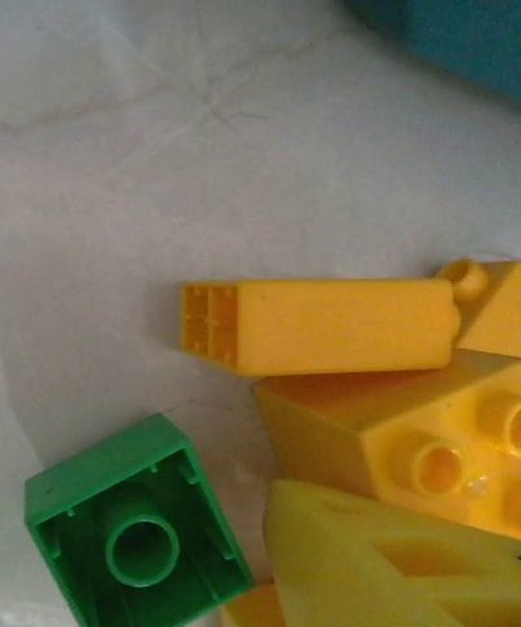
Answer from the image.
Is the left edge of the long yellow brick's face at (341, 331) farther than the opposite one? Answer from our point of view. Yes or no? no
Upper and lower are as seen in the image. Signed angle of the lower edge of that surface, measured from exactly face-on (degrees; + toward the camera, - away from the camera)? -5
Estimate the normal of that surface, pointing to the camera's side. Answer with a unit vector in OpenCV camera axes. x=0.43, y=0.04, z=-0.90
